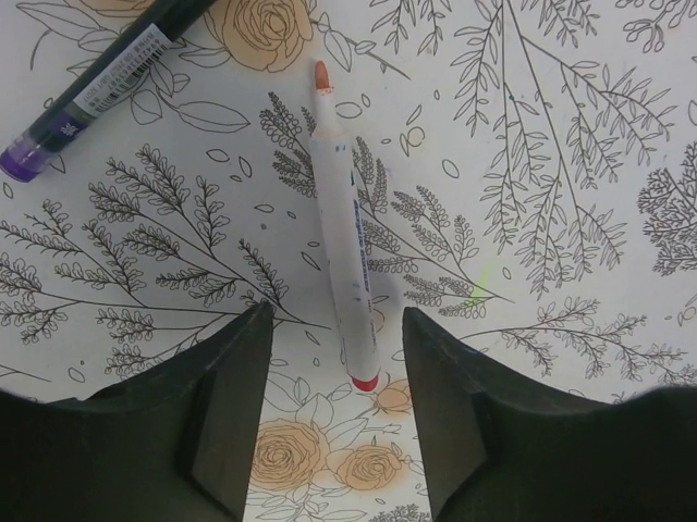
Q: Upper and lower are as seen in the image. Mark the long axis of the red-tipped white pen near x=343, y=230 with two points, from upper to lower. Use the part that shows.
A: x=316, y=61 and x=368, y=391
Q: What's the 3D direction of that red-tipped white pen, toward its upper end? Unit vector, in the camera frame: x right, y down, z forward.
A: x=-0.15, y=-0.92, z=-0.36
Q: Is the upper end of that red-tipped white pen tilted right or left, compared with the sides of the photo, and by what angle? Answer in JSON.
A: {"direction": "left", "degrees": 9}
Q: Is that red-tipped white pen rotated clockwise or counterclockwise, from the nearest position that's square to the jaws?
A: Counterclockwise
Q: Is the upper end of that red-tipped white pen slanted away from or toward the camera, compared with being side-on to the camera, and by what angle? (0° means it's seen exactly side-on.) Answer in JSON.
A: {"direction": "toward", "degrees": 20}
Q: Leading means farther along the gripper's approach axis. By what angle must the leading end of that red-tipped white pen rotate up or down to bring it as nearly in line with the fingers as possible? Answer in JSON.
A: {"turn": "down", "degrees": 62}
